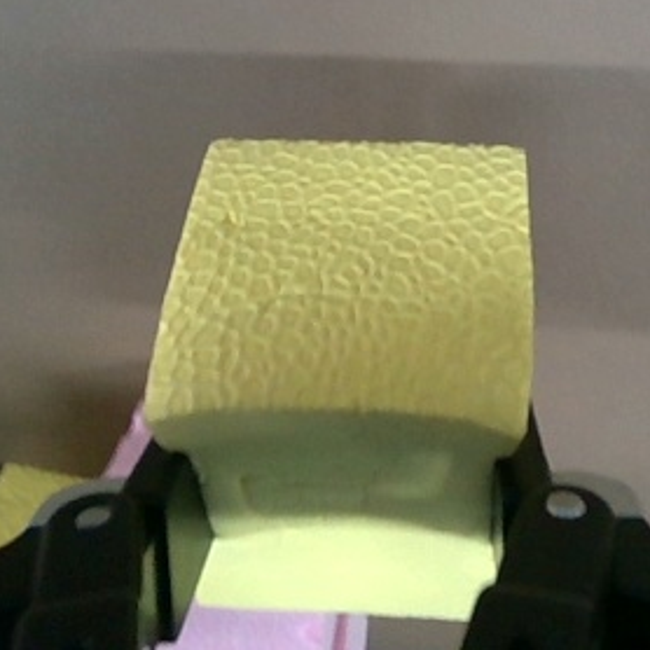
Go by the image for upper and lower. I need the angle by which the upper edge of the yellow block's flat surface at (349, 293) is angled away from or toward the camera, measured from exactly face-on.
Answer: 36 deg away from the camera.
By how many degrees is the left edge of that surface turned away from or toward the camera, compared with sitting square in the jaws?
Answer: 0 deg.
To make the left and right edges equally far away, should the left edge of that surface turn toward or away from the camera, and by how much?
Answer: Turn it 4 deg toward the camera.
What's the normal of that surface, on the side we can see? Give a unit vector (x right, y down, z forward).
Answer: [-0.08, -0.56, -0.82]
